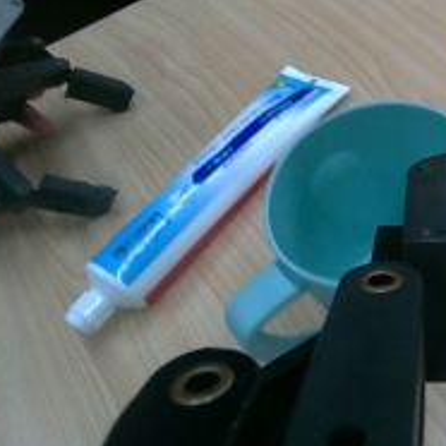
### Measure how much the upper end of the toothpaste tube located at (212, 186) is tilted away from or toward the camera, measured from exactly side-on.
Away by 20°.

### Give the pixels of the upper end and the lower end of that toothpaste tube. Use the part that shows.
(326, 68) and (74, 327)

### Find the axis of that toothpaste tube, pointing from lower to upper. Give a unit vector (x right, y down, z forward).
(0.62, -0.74, 0.28)

